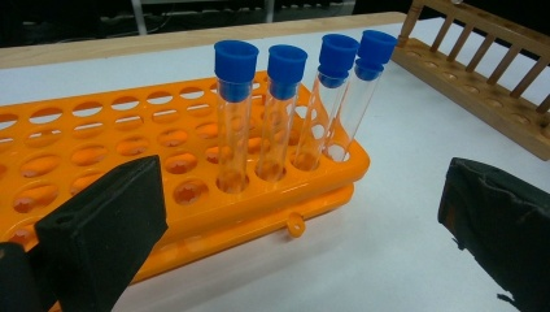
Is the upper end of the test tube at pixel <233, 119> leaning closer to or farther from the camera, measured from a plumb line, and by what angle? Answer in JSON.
{"direction": "none", "degrees": 0}
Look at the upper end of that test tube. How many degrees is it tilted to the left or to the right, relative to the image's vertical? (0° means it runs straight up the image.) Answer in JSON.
{"direction": "right", "degrees": 2}
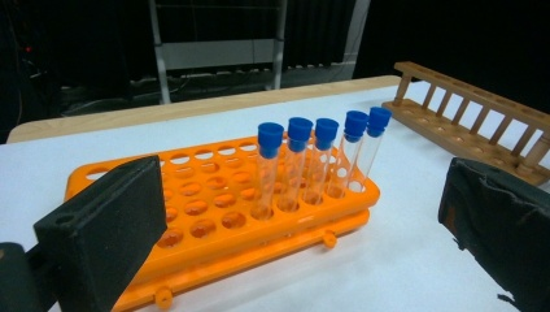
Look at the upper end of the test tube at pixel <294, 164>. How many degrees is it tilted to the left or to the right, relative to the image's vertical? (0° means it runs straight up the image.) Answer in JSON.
{"direction": "right", "degrees": 8}
